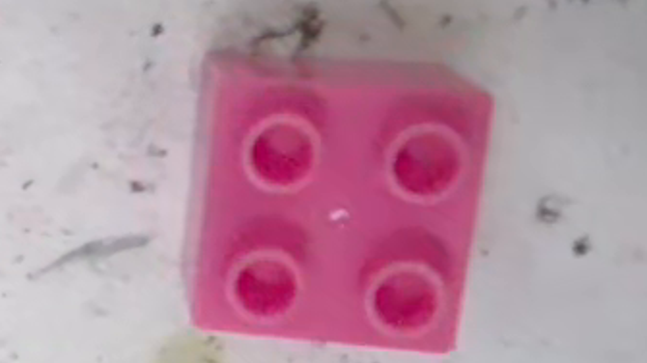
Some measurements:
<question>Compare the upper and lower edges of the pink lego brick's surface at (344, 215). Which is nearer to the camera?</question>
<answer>upper</answer>
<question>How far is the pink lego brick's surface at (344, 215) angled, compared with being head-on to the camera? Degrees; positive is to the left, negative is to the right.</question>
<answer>-11</answer>
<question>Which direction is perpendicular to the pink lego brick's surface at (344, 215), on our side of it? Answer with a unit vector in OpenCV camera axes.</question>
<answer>[0.18, 0.22, -0.96]</answer>
